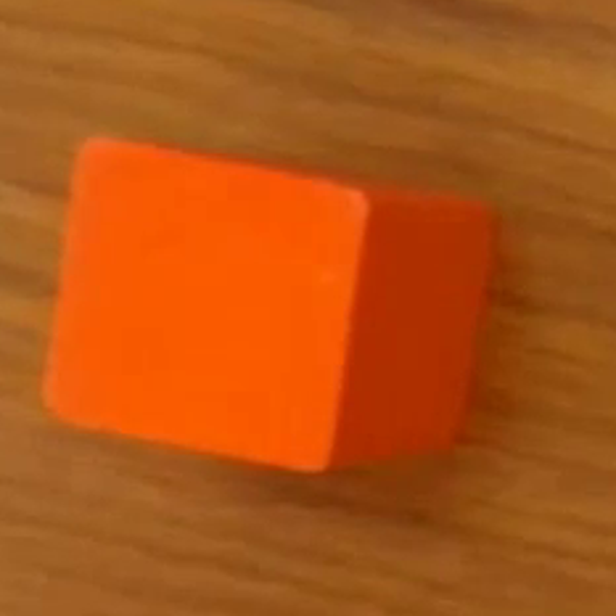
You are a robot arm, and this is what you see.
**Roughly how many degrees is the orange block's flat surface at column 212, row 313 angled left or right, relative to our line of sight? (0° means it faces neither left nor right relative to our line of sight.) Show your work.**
Normal (right, down, forward): [-0.49, 0.02, -0.87]
Result: Left by 31°

